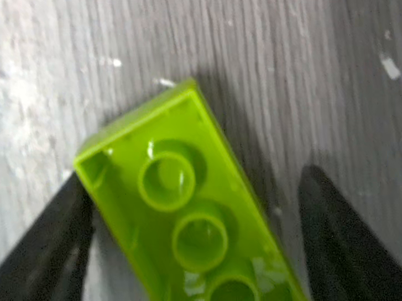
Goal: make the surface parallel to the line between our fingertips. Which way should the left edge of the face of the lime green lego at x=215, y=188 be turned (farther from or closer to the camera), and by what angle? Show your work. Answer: Normal (right, down, forward): [0.06, 0.43, -0.90]
Line between the fingertips: [1.00, -0.01, 0.01]
Result: Turn it 3° farther from the camera
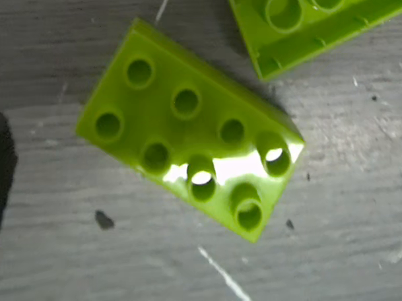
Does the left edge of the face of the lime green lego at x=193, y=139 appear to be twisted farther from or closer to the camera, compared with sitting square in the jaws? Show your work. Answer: Normal (right, down, forward): [0.12, 0.40, -0.91]
Line between the fingertips: [1.00, 0.00, -0.03]
Result: Closer
